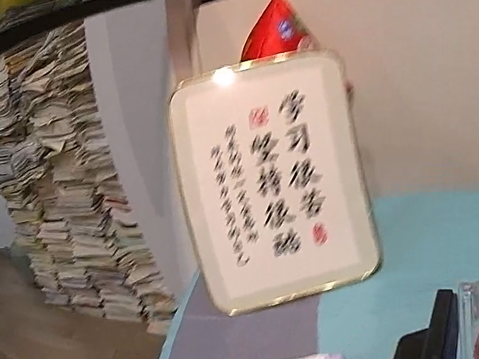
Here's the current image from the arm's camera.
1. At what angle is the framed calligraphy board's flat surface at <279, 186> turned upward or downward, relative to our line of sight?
2° downward.
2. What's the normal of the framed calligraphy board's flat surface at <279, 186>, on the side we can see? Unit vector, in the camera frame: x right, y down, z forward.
[-0.17, 0.01, -0.99]
